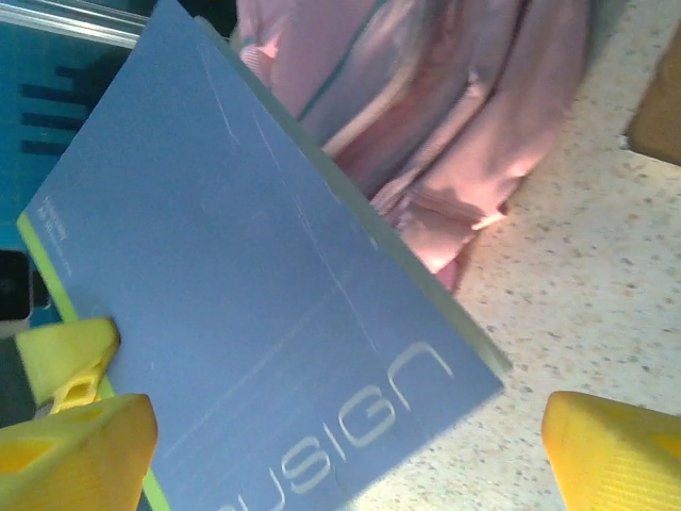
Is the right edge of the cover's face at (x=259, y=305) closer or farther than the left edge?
closer
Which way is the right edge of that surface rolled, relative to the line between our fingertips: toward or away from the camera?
toward
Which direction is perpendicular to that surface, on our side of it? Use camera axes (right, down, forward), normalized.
[-0.45, -0.05, -0.89]
